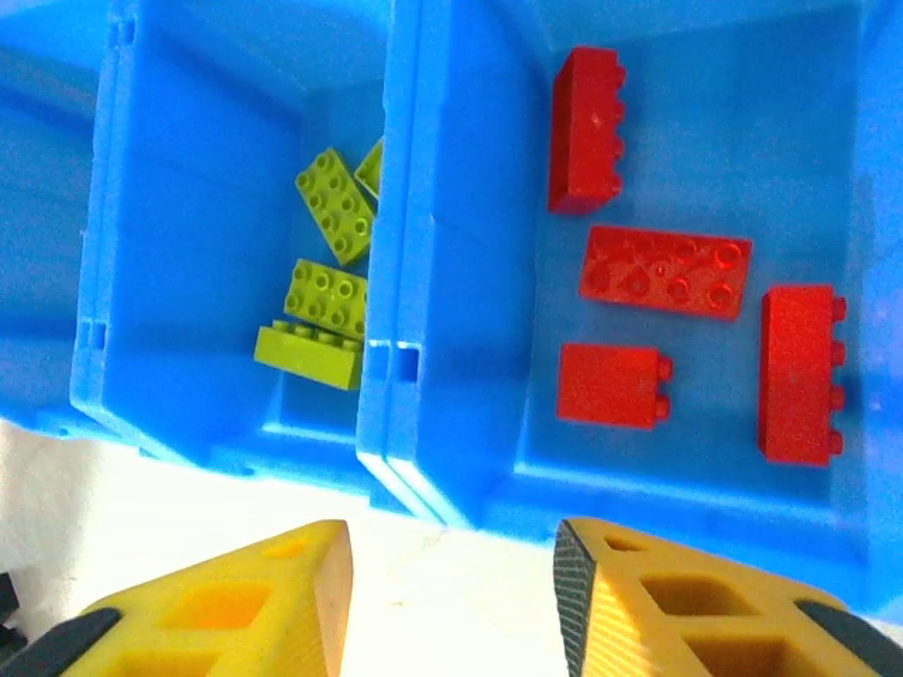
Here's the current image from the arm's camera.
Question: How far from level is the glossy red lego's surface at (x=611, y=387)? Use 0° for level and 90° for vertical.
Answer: 1°

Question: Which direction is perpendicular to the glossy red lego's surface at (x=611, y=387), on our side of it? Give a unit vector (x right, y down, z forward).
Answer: x=-0.39, y=-0.04, z=-0.92

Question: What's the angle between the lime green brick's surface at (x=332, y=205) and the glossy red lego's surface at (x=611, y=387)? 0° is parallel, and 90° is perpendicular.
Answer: 3°

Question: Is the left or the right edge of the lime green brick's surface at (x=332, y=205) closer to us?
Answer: right

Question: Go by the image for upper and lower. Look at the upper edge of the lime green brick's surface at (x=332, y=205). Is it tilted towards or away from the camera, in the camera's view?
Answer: away

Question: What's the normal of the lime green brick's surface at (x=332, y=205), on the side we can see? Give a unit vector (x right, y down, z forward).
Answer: x=-0.40, y=-0.10, z=-0.91

